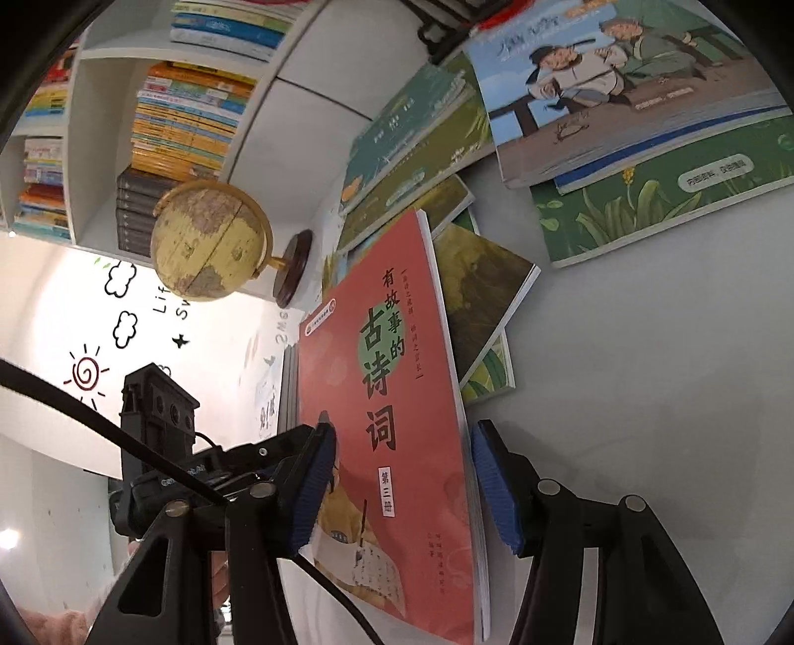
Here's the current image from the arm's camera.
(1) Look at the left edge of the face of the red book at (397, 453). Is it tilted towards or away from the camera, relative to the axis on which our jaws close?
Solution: away
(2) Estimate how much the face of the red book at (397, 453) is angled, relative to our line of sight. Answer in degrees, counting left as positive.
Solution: 50
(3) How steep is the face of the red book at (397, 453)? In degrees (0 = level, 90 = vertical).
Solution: 4°
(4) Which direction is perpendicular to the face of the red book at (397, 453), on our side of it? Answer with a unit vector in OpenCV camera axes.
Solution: [-0.77, -0.22, -0.60]
